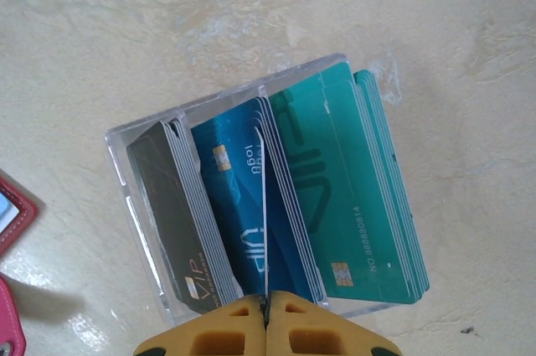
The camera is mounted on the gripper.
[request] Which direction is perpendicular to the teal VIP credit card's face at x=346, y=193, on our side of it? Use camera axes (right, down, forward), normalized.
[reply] [-0.62, 0.24, -0.74]
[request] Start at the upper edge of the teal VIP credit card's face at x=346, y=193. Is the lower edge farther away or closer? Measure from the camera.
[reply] farther away
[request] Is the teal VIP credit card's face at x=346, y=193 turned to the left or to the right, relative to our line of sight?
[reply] left
